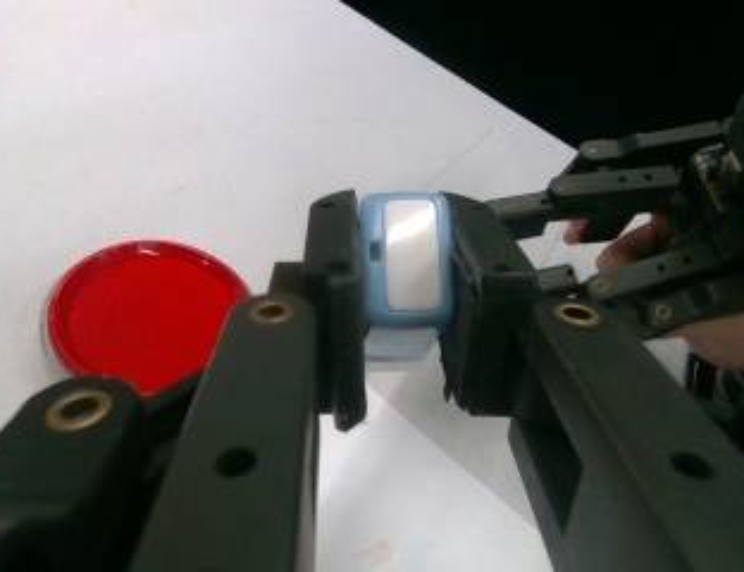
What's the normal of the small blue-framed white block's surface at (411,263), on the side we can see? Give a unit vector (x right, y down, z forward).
x=0.00, y=-0.27, z=-0.96

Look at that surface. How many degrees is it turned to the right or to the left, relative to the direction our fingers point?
Left by 1 degree.

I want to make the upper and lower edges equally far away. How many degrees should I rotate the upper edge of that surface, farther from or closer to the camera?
Turn it closer to the camera by 18 degrees.

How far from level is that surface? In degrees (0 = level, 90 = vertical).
33 degrees.

